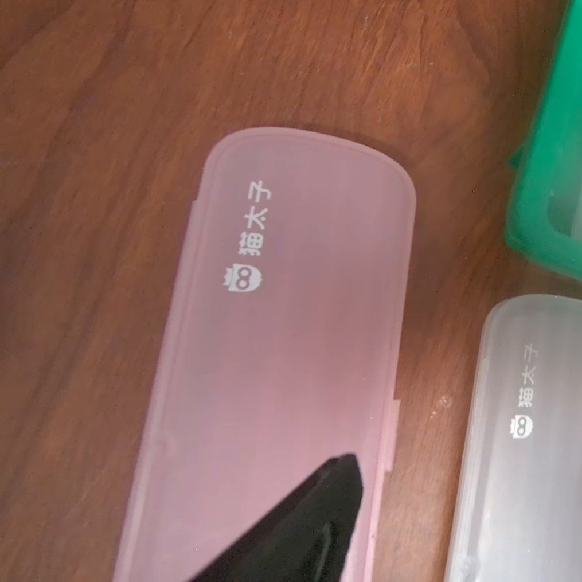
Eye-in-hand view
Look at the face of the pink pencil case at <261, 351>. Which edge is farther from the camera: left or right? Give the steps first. Normal (right, down, forward): (-0.10, -0.01, -1.00)
Result: left
